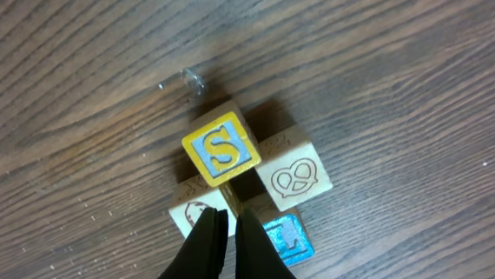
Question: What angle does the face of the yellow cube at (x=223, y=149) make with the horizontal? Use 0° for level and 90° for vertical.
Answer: 1°

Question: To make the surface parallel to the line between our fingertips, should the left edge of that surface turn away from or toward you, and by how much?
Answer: turn it toward me by 2°

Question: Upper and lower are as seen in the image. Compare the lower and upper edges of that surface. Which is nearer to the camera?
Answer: upper

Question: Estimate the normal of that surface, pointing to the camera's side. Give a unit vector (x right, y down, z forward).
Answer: (0.05, 0.32, -0.95)

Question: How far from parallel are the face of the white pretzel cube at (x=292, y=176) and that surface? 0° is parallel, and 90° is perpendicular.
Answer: 1°

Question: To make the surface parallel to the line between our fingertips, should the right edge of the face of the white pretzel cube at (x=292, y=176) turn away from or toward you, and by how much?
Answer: turn it away from me by 3°

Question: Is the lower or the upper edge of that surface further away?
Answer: lower

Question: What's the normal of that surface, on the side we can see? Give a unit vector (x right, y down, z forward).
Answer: (0.04, 0.32, -0.95)

